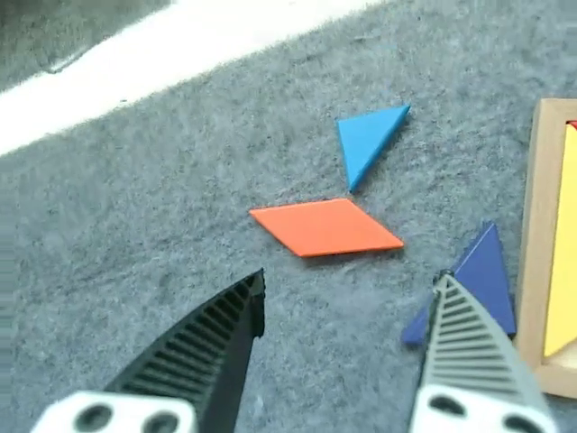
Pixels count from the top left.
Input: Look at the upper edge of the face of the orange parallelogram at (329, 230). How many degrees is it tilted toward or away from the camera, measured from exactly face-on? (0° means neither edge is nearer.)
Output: Away by 5 deg
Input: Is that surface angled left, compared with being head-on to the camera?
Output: Yes
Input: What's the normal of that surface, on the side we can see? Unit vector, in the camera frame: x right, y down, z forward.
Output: (-0.30, -0.12, -0.95)
